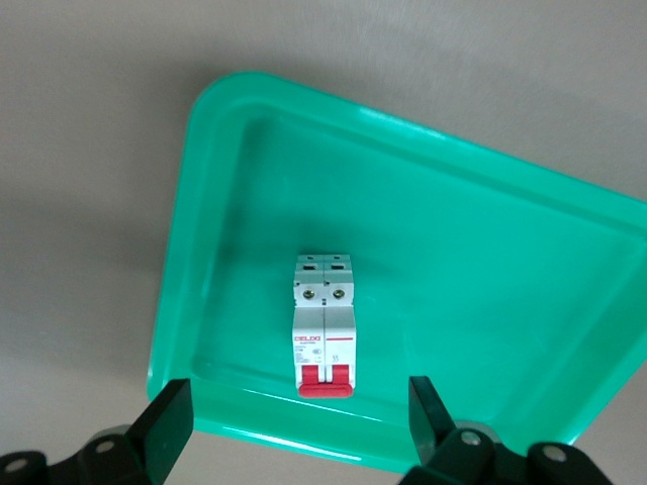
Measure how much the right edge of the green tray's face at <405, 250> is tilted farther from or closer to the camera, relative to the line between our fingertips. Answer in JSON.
{"direction": "closer", "degrees": 1}
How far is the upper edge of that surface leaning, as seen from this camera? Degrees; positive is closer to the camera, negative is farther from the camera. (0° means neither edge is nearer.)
26
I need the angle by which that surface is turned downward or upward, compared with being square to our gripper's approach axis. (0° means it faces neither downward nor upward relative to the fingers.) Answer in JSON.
{"direction": "down", "degrees": 18}
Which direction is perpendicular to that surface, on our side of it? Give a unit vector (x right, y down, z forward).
[-0.01, 0.42, -0.91]
